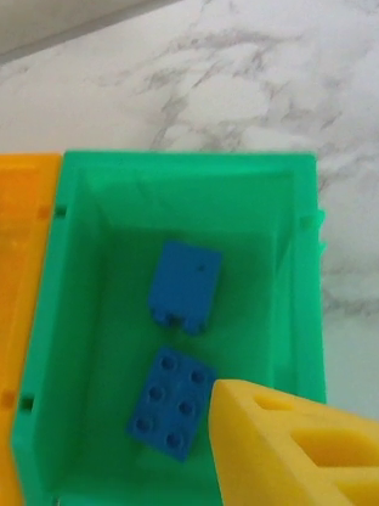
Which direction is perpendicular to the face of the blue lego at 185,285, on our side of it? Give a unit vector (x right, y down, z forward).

[-0.03, -0.32, -0.95]

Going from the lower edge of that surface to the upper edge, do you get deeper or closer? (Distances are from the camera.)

Deeper

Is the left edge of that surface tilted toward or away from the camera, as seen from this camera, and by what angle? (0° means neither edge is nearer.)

2 deg away

